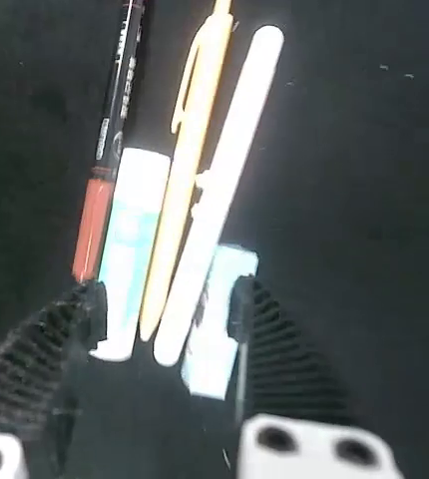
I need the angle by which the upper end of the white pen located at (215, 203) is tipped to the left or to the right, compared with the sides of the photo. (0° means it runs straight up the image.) 18 degrees right
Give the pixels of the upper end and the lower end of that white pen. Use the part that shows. (274, 26) and (162, 364)
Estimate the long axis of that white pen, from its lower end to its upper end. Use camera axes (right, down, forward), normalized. (0.31, -0.95, -0.01)
